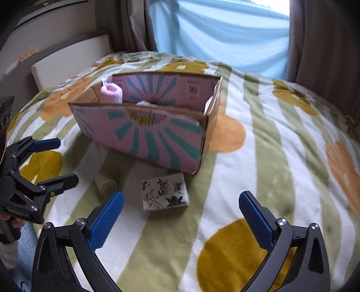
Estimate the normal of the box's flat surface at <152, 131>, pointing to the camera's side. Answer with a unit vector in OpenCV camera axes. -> [-0.36, 0.62, -0.69]
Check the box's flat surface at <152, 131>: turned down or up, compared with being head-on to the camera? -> down
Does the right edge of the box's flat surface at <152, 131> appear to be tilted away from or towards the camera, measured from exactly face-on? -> towards
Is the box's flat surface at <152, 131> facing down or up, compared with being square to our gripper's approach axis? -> down
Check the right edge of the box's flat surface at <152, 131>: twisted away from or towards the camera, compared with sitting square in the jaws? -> towards
